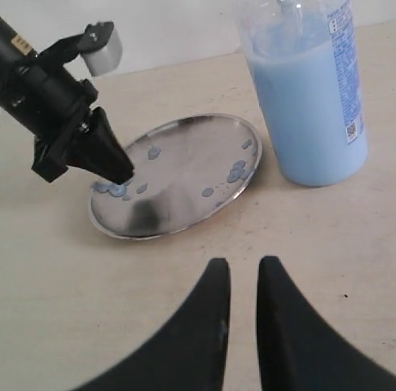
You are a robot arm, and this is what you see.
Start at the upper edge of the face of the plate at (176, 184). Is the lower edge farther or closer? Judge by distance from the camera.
Closer.
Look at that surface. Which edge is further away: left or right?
Left.
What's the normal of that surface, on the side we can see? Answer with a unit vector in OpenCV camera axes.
(-0.37, -0.70, -0.61)
